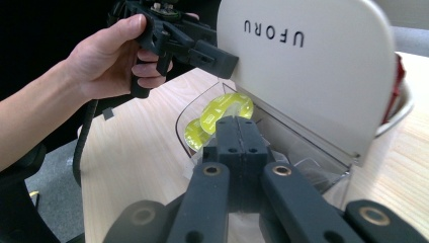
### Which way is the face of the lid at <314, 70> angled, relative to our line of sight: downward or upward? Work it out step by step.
Normal (right, down, forward): x=-0.87, y=0.34, z=-0.34
Result: down

